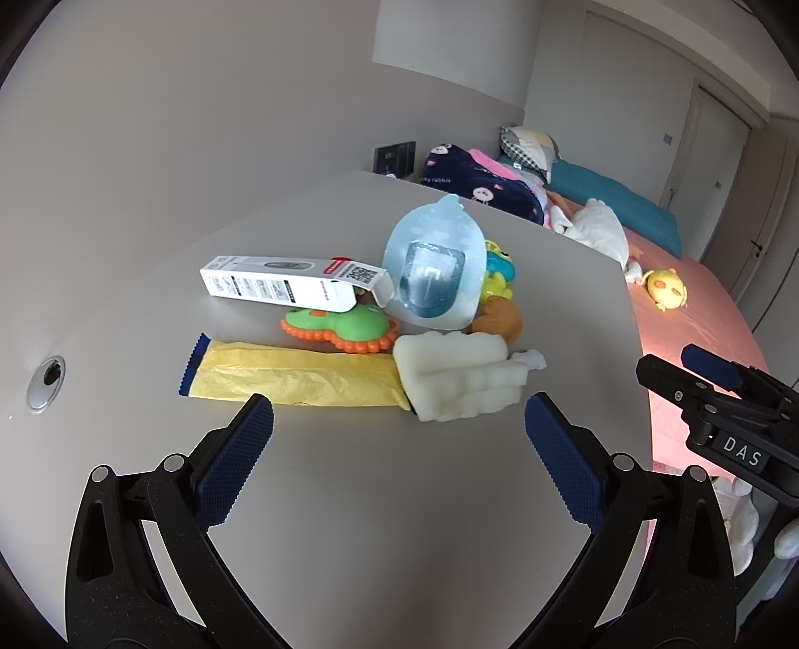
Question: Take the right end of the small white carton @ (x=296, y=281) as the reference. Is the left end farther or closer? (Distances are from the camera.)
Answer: Farther.

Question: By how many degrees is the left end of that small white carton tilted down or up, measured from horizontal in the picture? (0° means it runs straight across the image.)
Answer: Up by 2 degrees.

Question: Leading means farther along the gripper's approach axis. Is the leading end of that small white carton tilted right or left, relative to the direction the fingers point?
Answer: Left.

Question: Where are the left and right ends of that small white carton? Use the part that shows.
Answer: (x=199, y=279) and (x=393, y=284)

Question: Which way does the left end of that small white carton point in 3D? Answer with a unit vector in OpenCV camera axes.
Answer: (-0.95, -0.09, 0.30)

